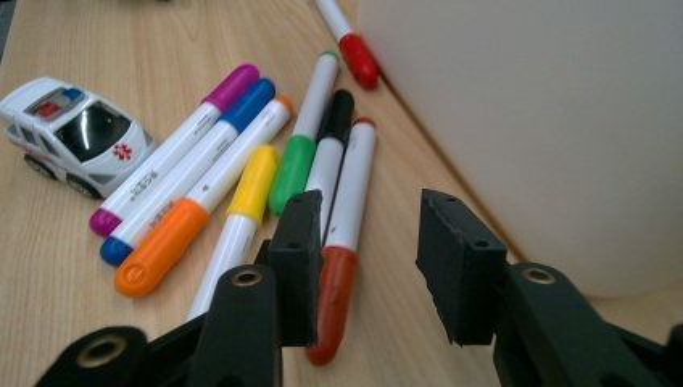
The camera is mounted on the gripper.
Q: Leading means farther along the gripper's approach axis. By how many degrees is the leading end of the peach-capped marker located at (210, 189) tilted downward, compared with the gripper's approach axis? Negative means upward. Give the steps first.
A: Ends: upper (285, 97); lower (123, 294)
Axis, lower to upper (right, down, forward): (0.39, -0.73, 0.56)
Fingers: (-0.01, -0.31, 0.95)
Result: -35
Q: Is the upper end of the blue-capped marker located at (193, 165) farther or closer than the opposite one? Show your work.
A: Ends: upper (272, 82); lower (104, 260)
Axis, lower to upper (right, down, forward): (0.42, -0.73, 0.54)
Result: Farther.
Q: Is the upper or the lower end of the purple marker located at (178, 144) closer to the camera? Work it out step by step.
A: Ends: upper (253, 65); lower (94, 232)
Axis, lower to upper (right, down, forward): (0.39, -0.75, 0.54)
Result: The lower end.
